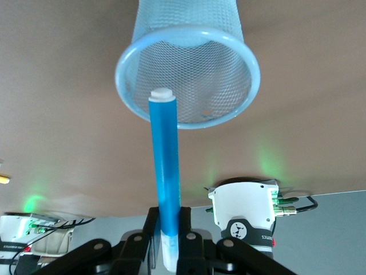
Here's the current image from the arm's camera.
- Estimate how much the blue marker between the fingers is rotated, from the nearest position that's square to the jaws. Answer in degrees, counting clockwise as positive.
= 0
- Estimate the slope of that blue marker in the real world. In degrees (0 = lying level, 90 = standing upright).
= 36 deg
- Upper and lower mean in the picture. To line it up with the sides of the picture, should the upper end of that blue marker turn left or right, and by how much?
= turn it right by 3 deg
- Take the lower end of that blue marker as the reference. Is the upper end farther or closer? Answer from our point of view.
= closer
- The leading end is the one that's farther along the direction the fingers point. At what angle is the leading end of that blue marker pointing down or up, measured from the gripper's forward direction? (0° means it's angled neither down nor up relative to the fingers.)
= down by 72 deg
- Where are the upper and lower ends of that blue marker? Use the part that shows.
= <162, 88> and <172, 272>
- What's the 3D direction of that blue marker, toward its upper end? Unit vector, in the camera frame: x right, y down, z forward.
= (-0.01, -0.91, -0.41)
